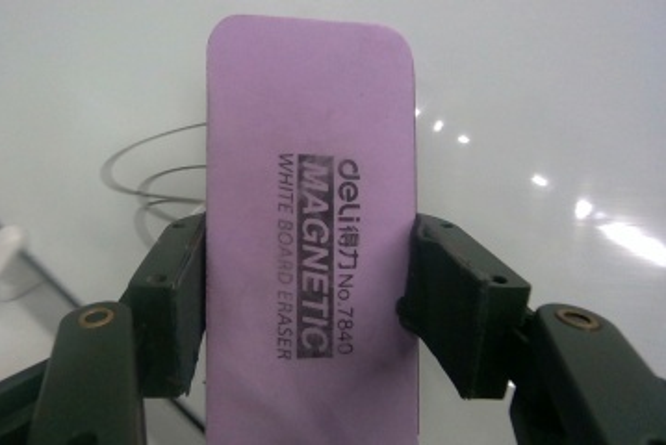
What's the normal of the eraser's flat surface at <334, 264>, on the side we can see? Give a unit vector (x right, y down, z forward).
[0.25, -0.04, -0.97]
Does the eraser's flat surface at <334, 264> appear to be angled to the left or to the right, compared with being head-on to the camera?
To the right
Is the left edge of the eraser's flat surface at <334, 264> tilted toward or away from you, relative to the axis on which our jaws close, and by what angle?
Toward me by 6°
